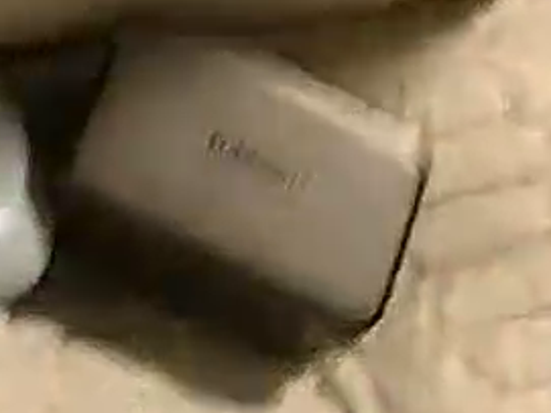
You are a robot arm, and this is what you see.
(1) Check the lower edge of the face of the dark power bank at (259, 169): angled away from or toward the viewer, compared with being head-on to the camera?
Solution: toward
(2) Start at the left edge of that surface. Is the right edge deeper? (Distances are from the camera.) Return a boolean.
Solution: true
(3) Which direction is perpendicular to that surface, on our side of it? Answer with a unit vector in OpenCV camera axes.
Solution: [0.35, -0.30, -0.89]
